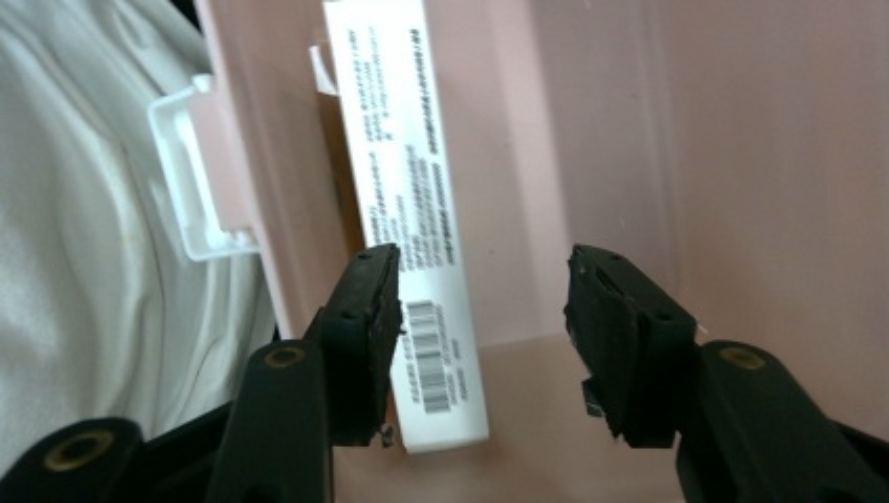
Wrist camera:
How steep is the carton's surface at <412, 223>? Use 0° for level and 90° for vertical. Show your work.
Normal (right, down, forward): [-0.03, 0.15, -0.99]
Up: [-0.02, 0.14, -0.99]
Result: 1 degree

